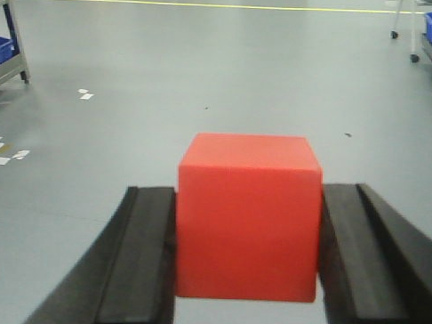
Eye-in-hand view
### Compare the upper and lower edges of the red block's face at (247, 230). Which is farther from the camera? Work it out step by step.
Normal (right, down, forward): (-0.05, 0.38, -0.92)
Result: lower

